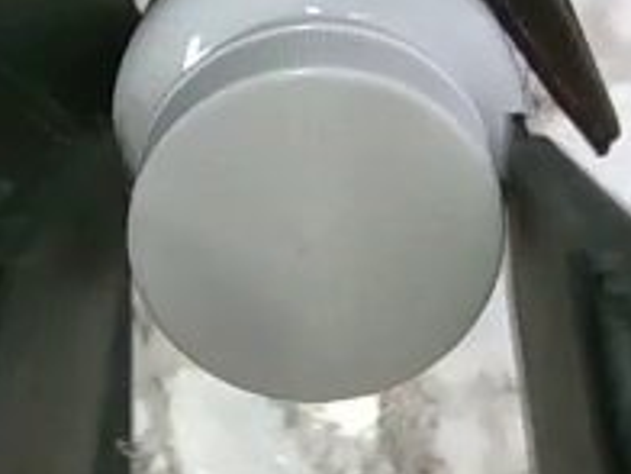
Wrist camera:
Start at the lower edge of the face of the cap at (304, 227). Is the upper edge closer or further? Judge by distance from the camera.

closer

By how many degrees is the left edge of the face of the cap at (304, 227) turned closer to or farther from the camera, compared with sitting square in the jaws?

1 deg farther

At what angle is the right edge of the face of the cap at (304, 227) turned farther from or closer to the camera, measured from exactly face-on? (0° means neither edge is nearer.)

4 deg closer

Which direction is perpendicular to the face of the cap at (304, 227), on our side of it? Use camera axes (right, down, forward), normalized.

x=-0.06, y=0.46, z=-0.89

